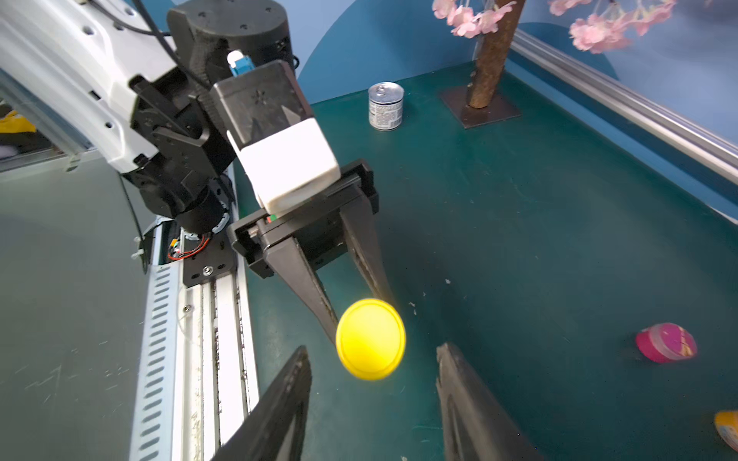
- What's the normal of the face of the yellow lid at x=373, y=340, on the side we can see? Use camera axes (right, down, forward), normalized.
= [-0.05, -0.21, -0.98]
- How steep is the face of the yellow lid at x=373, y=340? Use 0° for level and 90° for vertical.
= 22 degrees
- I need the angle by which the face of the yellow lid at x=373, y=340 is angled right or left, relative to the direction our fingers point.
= 3 degrees left
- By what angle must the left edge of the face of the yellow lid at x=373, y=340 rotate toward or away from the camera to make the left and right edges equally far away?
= Turn it 2 degrees toward the camera
